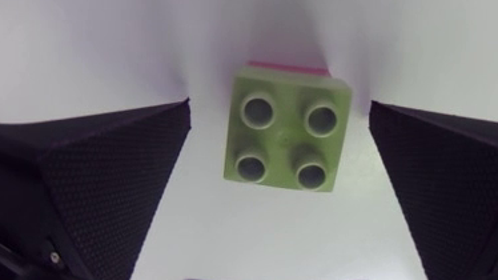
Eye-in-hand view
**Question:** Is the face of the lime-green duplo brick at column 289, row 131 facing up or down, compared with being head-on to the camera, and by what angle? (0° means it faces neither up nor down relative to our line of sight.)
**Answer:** Down by 19 deg

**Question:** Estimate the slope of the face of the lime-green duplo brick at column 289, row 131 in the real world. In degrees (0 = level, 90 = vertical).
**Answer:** 7 deg

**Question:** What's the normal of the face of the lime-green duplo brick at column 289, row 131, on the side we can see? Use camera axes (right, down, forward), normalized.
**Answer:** (-0.17, 0.35, -0.92)

